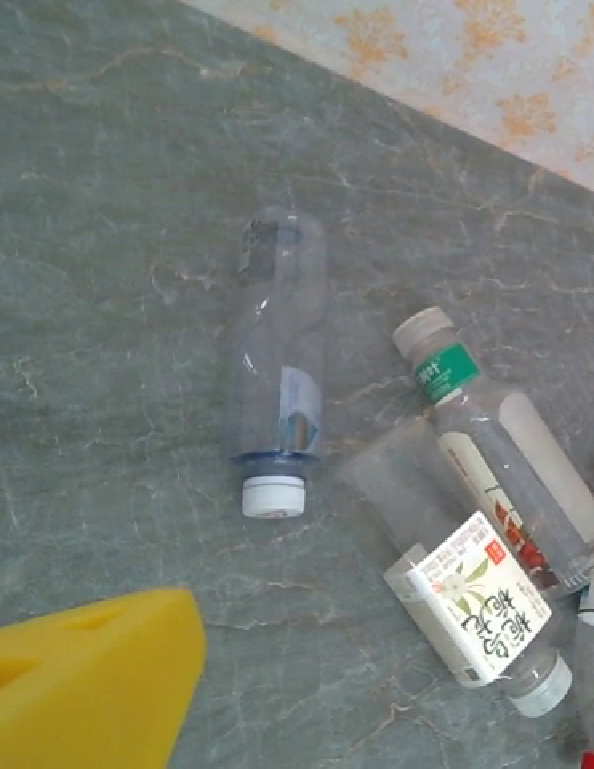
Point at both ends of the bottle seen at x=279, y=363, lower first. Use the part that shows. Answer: x=272, y=518 and x=286, y=208
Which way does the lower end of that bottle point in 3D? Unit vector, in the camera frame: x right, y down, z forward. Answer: x=-0.03, y=0.96, z=-0.28
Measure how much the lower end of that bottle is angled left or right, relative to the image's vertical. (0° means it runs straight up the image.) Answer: 3 deg left
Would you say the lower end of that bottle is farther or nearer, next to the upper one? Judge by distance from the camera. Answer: Nearer
